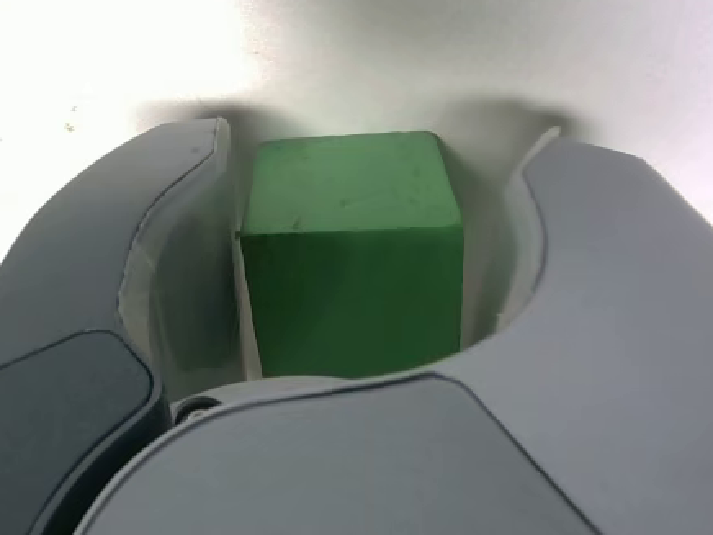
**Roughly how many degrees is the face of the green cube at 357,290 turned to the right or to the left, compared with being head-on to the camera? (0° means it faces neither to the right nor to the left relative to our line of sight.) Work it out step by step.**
Normal (right, down, forward): x=0.04, y=0.55, z=-0.84
Result: 3 degrees to the right

